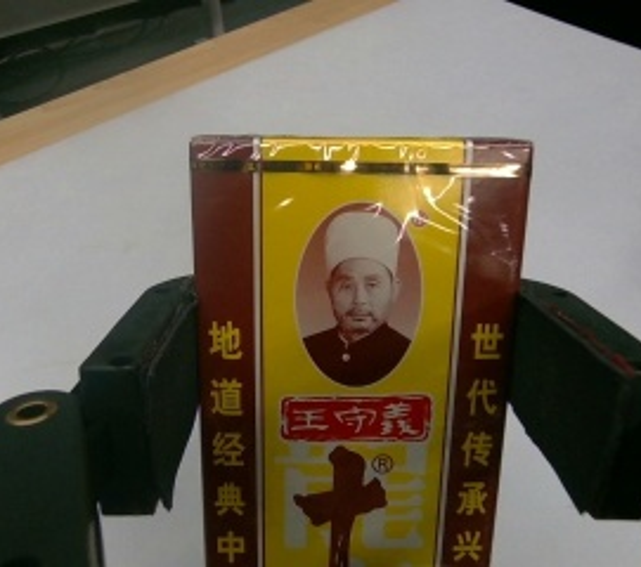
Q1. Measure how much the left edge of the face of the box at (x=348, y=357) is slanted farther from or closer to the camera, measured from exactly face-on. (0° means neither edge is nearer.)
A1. 5 deg closer to the camera.

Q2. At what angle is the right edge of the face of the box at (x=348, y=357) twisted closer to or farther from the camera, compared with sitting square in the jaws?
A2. 0 deg.

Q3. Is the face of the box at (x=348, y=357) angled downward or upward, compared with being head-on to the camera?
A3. Downward.

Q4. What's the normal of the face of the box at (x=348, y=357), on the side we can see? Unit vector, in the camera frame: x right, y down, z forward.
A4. x=0.04, y=0.19, z=-0.98

